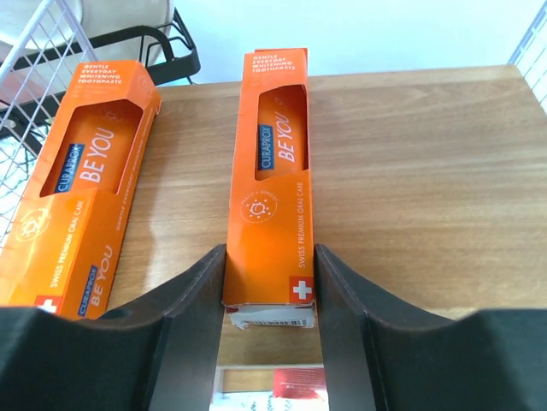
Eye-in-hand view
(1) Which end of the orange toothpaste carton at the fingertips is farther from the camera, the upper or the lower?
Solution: upper
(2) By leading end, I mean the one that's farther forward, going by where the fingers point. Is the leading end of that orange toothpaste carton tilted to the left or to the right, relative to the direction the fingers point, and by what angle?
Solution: 0°
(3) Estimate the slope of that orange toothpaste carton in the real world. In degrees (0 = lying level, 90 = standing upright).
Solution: 3°
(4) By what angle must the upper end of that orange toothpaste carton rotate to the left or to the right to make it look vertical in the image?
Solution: turn it 1° left
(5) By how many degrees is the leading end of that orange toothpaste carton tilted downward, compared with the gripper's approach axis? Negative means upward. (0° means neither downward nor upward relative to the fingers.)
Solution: -6
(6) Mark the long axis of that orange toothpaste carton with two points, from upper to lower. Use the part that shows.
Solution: [272, 48] and [269, 328]
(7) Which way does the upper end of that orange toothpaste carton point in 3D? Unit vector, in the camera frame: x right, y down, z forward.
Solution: x=0.00, y=-0.82, z=0.57
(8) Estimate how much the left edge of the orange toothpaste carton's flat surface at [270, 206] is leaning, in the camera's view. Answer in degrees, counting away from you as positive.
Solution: 5
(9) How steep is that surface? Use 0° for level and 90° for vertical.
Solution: 1°
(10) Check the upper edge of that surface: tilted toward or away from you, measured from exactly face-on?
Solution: away
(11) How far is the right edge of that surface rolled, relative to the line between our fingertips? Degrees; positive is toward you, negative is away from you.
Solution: 4
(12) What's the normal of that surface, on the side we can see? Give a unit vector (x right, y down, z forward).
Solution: x=-0.07, y=-0.54, z=-0.84
